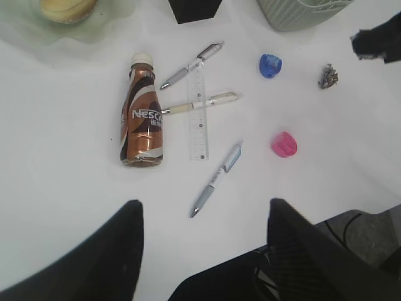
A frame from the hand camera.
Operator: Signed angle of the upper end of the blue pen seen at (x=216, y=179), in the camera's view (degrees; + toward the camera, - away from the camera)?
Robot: -19
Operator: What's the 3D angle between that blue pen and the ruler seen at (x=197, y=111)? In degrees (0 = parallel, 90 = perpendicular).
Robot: 41°
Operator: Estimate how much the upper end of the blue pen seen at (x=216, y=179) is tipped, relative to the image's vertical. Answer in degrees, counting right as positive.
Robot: 36
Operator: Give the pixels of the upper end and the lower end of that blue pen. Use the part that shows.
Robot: (x=243, y=142) and (x=189, y=216)
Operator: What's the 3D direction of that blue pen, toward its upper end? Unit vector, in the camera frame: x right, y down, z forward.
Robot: (0.58, -0.73, 0.37)
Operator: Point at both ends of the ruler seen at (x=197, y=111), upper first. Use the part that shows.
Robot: (x=194, y=61) and (x=200, y=160)
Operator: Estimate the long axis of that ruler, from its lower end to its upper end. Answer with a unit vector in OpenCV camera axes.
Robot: (-0.05, -0.98, 0.19)
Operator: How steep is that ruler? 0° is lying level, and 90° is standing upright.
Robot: 1°
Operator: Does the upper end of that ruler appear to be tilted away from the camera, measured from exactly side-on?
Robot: Yes
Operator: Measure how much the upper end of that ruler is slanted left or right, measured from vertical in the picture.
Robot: Left by 3°
